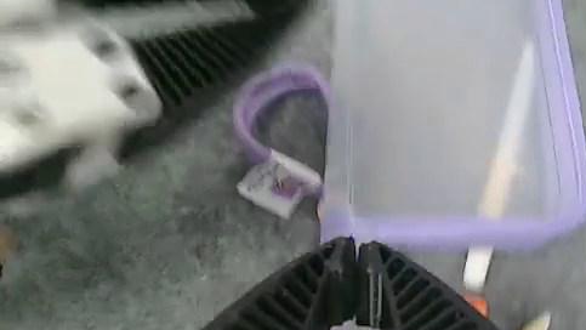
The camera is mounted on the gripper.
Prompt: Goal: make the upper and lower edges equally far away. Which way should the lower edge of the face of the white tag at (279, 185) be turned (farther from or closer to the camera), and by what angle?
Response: turn it farther from the camera by 8°

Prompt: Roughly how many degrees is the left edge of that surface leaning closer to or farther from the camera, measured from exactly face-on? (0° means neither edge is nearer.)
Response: 0°

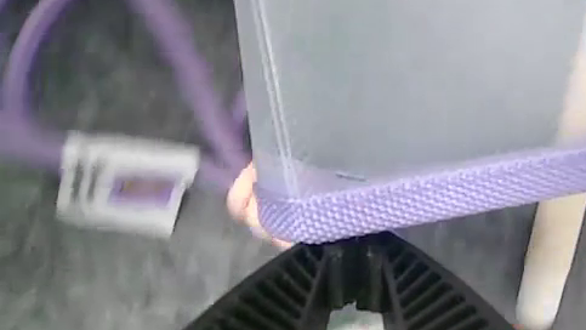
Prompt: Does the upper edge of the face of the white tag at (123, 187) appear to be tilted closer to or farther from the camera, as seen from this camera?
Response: closer

